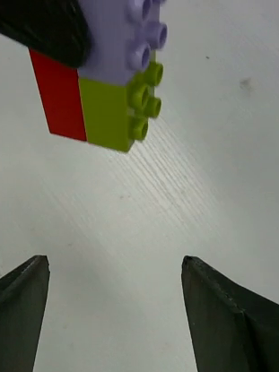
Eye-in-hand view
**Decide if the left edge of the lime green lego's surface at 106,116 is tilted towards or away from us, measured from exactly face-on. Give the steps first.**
Normal (right, down, forward): [-0.35, 0.67, -0.65]
Result: away from us

